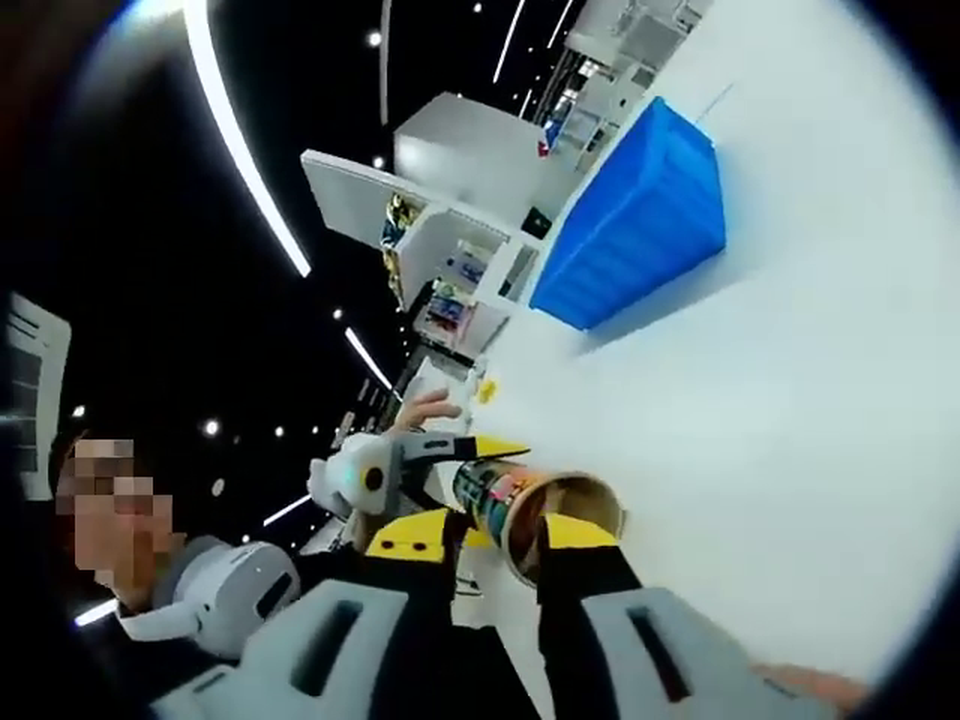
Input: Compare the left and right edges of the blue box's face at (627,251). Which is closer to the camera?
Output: right
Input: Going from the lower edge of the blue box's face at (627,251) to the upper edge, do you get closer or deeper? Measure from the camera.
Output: closer
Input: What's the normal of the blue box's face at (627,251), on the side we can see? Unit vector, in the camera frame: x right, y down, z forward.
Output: [-0.32, 0.91, -0.25]
